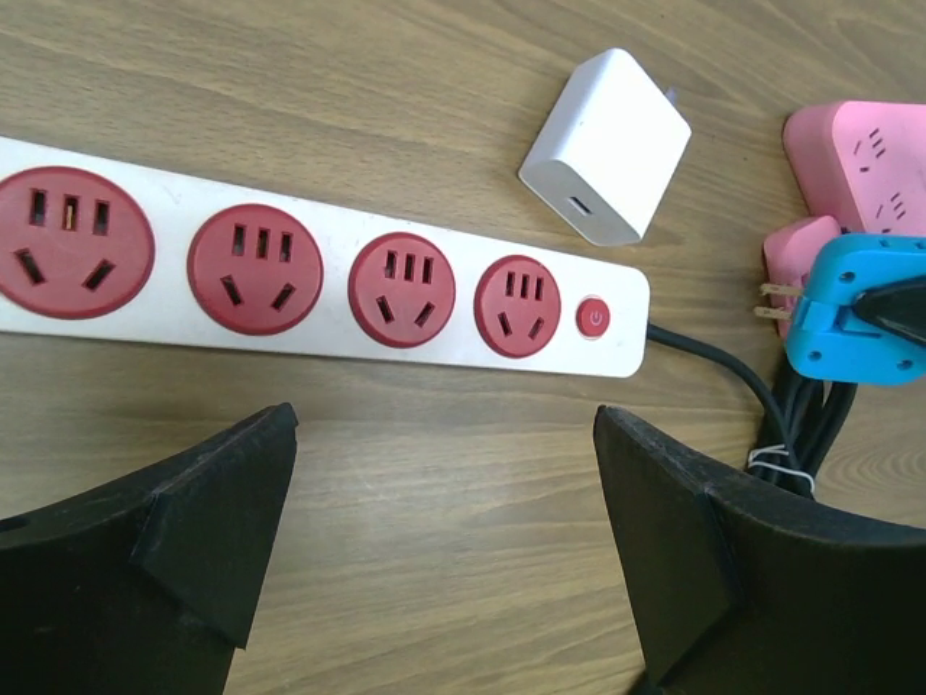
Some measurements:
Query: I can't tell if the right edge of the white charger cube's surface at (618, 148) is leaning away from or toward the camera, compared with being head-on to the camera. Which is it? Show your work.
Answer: Normal (right, down, forward): [0.48, 0.05, -0.88]
Result: away
